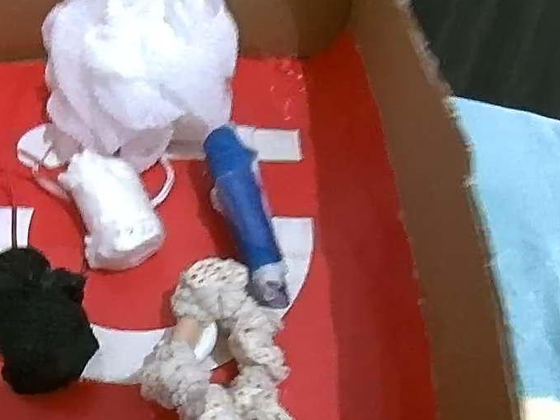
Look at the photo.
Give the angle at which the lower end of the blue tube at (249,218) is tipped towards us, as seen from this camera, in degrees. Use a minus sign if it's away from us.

36

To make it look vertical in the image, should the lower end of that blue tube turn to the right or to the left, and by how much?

turn it 18 degrees left

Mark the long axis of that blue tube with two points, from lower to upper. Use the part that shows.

(278,310) and (218,127)

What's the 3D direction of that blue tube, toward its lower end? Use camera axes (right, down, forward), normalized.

x=0.28, y=0.78, z=-0.56

